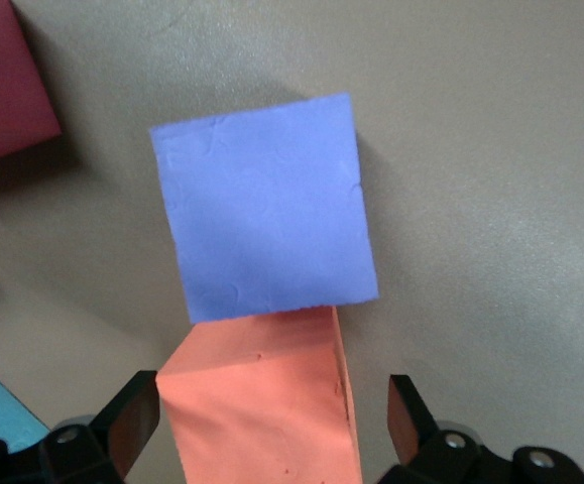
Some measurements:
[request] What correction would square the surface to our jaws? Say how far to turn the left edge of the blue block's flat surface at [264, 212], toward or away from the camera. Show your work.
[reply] Normal (right, down, forward): x=-0.08, y=0.19, z=-0.98
Line between the fingertips: x=1.00, y=-0.02, z=-0.02
Result: turn it 4° toward the camera
